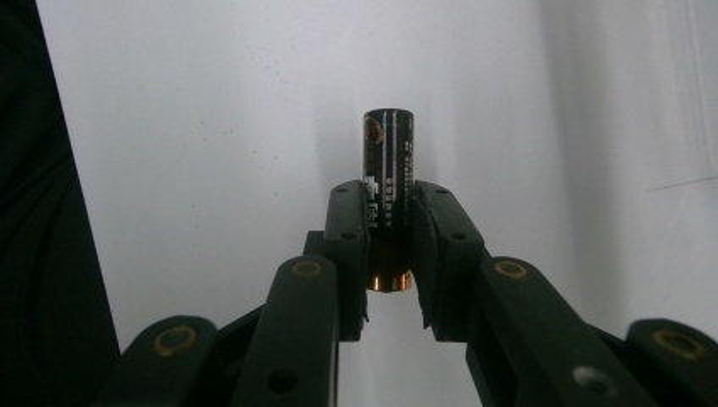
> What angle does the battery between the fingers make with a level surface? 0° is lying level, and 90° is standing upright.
1°.
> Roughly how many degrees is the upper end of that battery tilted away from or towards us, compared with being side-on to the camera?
5° towards.
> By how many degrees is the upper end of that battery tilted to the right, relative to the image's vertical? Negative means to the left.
-2
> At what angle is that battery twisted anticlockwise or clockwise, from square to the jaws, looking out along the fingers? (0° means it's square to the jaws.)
3° anticlockwise.
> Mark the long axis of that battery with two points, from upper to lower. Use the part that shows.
(386, 109) and (393, 290)
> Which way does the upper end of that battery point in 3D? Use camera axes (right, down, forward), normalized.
(-0.05, -1.00, -0.09)
